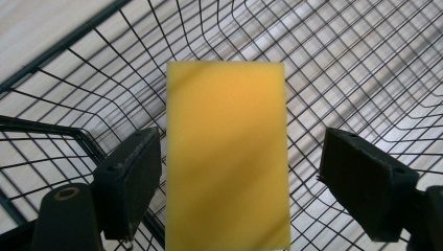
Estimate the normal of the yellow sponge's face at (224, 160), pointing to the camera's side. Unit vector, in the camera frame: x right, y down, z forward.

(0.06, -0.10, -0.99)

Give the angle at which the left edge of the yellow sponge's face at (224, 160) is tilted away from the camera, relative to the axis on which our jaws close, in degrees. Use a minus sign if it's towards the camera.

-3

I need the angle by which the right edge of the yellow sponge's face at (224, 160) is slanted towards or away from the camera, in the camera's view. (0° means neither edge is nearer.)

away from the camera by 4°

